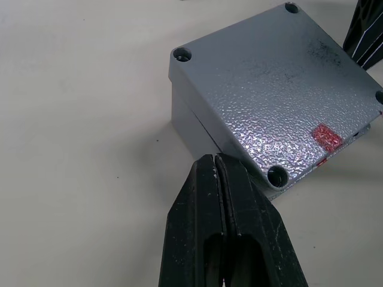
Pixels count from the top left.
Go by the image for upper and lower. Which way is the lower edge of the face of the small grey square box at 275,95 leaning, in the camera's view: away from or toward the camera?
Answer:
Toward the camera
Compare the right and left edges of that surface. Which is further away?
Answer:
The right edge
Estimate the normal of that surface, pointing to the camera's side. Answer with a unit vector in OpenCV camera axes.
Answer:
[0.12, -0.38, -0.92]
